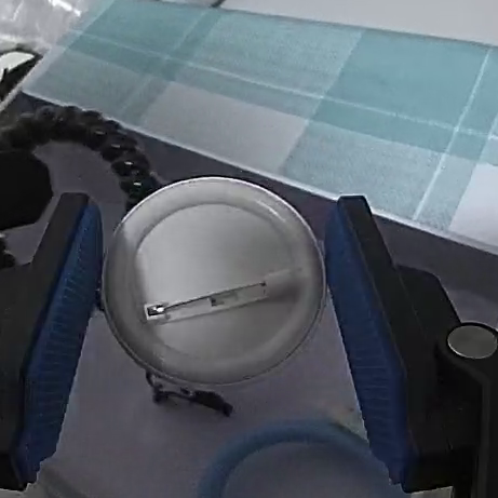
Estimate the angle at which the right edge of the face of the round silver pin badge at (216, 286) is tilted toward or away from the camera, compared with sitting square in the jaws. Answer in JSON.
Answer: {"direction": "toward", "degrees": 1}
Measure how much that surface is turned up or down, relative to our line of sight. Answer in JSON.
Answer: {"direction": "up", "degrees": 14}
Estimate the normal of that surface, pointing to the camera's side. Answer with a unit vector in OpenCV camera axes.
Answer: [0.03, -0.29, -0.96]
